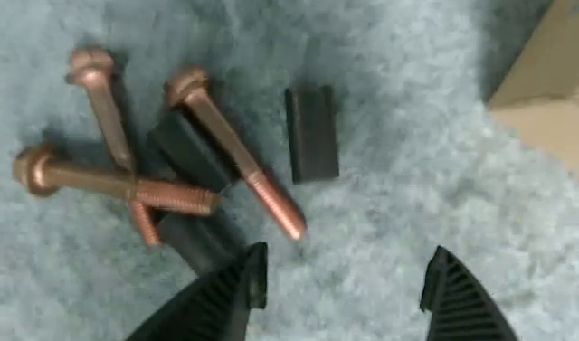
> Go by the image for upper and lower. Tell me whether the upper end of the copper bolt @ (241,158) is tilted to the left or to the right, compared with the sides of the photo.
to the left
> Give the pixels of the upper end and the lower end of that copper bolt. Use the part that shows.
(177,73) and (301,236)
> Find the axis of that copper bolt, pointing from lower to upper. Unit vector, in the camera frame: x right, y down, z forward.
(-0.60, -0.80, -0.08)
